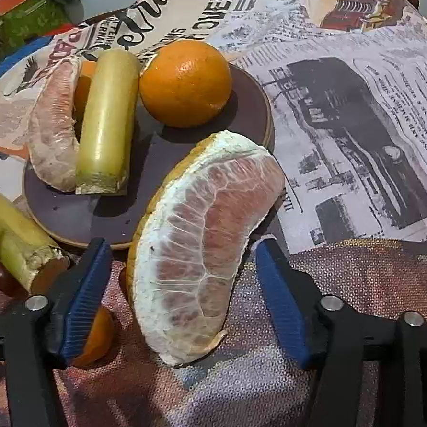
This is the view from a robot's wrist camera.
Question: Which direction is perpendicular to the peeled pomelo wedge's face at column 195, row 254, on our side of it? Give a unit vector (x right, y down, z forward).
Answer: x=0.41, y=-0.12, z=-0.90

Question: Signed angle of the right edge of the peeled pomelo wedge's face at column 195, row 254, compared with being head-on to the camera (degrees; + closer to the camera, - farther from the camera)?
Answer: -21

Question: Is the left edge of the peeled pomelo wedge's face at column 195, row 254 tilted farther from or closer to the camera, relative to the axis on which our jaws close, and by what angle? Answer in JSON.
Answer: {"direction": "closer", "degrees": 18}

